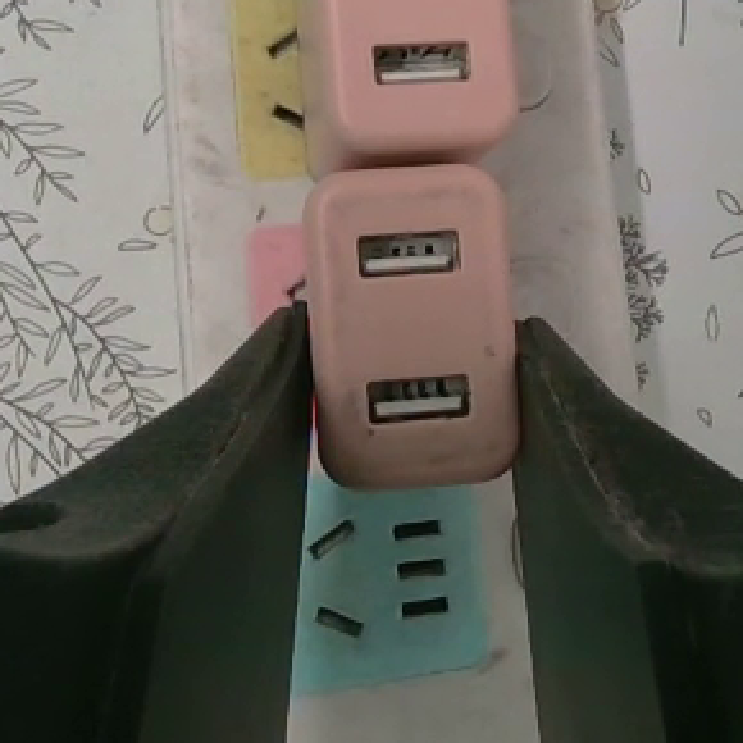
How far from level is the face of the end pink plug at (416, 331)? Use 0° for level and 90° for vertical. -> 2 deg
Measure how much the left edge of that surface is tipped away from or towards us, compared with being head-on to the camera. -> towards us by 7 deg
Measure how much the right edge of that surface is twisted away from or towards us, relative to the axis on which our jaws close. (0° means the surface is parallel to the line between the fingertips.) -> away from us by 8 deg
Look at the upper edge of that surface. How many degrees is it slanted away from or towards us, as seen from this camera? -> towards us by 1 deg
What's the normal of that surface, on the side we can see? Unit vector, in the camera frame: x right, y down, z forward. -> (0.08, 0.06, -0.99)
